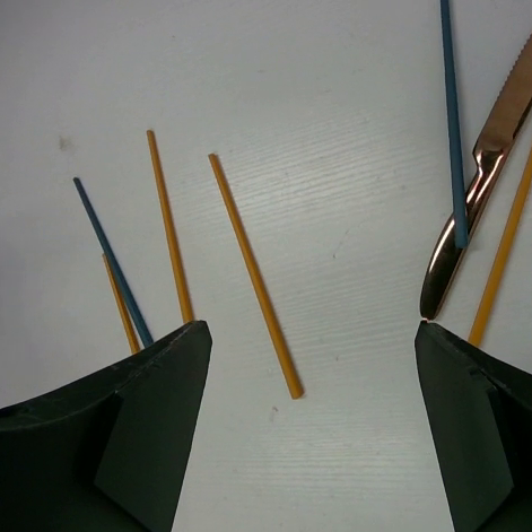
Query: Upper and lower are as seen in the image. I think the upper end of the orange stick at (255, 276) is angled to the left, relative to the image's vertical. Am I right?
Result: yes
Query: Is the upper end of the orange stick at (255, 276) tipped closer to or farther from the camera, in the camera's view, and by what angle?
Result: farther from the camera by 8°
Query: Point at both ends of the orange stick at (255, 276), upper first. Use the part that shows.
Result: (211, 153) and (299, 397)
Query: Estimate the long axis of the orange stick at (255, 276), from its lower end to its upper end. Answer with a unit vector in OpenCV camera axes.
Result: (-0.34, -0.93, 0.14)
